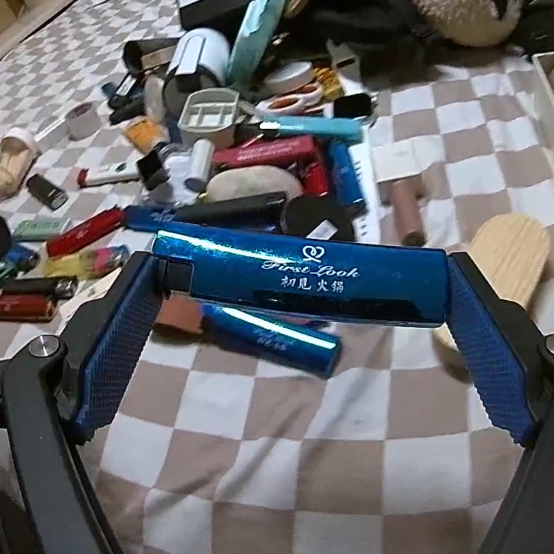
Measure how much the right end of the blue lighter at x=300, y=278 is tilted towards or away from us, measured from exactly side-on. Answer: 3 degrees towards us.
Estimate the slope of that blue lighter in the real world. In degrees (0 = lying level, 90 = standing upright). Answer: 14 degrees.
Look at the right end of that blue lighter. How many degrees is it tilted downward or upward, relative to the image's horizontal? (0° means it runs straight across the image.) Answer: 7 degrees downward.
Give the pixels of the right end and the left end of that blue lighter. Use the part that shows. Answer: x=452, y=292 and x=149, y=253
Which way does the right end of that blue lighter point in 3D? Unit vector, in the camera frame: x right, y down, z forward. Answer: x=0.99, y=0.14, z=-0.10
